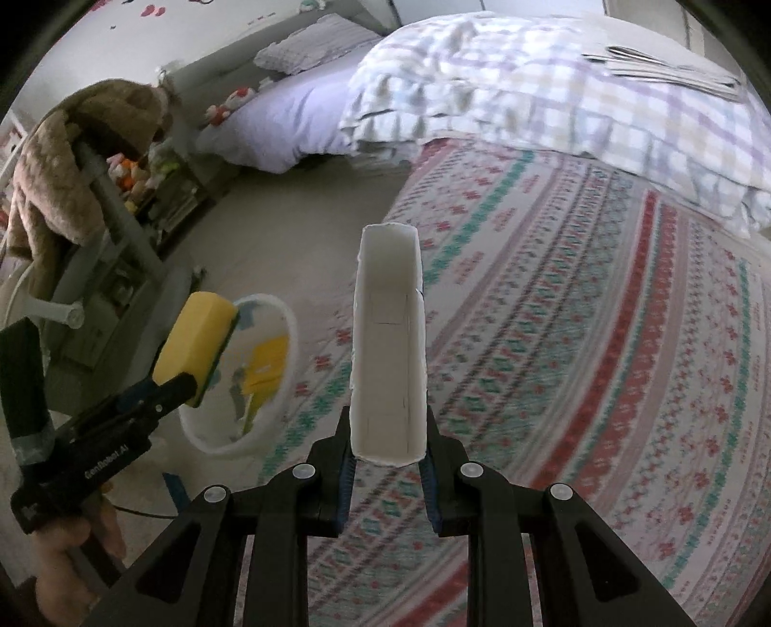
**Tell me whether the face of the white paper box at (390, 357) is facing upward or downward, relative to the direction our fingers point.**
up

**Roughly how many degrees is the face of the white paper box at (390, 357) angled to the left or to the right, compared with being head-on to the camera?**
left by 9 degrees

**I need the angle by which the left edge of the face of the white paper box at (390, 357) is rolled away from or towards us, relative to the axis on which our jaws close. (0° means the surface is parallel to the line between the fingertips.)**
away by 10 degrees

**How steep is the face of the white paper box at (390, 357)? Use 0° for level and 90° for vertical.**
10 degrees

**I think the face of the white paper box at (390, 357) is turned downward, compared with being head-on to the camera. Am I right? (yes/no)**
no

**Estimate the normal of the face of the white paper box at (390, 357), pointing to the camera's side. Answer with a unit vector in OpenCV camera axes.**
(-0.17, -0.42, -0.89)

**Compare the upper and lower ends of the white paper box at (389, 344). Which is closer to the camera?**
lower

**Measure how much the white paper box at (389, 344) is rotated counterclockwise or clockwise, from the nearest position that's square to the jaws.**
0 degrees

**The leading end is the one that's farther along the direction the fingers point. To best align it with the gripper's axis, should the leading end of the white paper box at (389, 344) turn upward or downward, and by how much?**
turn it down by 55 degrees

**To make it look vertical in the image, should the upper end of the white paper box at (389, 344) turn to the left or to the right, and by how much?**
0 degrees

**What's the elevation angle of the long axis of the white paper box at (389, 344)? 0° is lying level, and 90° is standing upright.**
7 degrees

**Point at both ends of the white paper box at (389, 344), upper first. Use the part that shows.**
(389, 223) and (389, 466)

